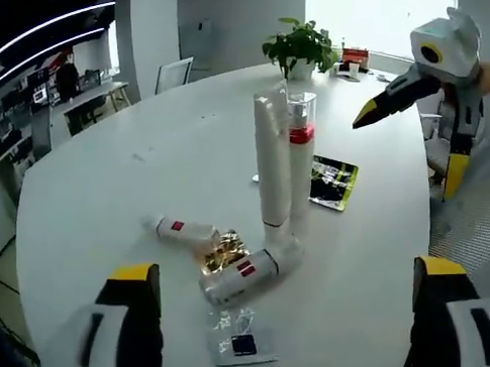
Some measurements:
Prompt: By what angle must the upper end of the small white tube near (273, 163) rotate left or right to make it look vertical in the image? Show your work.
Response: Ends: upper (270, 83); lower (277, 242)
Result: turn it right by 3 deg

